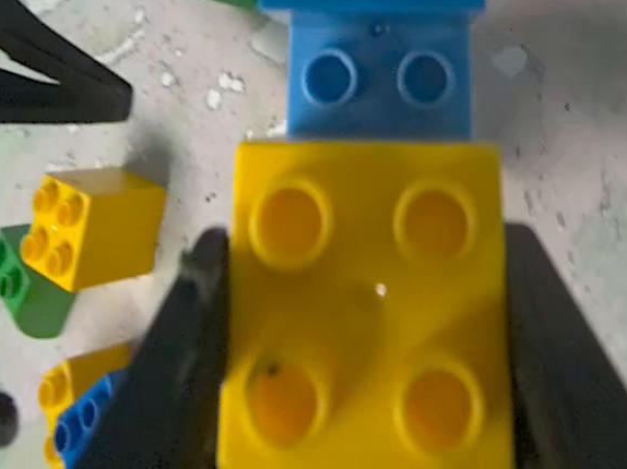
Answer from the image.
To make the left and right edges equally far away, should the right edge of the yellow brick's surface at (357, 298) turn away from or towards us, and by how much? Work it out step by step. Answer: Normal (right, down, forward): [-0.11, 0.26, -0.96]
Result: turn it away from us by 4 deg
